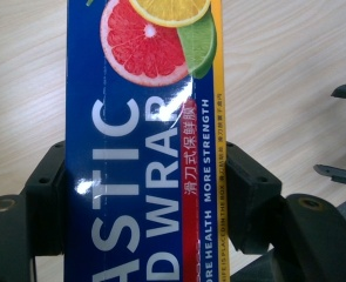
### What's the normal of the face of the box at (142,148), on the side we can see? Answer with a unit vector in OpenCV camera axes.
x=0.25, y=-0.07, z=-0.97

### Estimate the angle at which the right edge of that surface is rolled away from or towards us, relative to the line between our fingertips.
Away from us by 2 deg

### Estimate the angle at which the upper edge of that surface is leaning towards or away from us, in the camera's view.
Away from us by 2 deg

